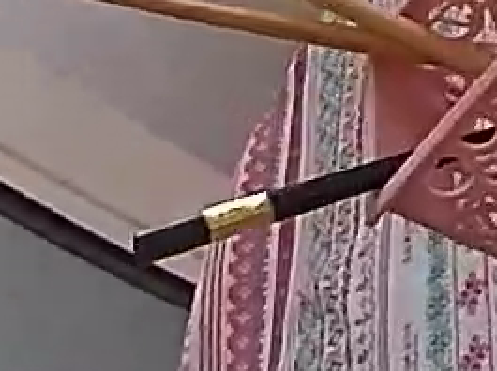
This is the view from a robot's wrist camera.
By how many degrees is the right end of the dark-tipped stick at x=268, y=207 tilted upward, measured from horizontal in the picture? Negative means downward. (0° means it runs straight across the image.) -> 18
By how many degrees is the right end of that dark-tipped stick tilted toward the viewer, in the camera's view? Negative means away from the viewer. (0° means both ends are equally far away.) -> -17
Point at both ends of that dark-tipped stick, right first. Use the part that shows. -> x=404, y=163 and x=133, y=250
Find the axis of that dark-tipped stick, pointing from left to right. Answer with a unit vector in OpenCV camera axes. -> [0.92, -0.28, 0.28]
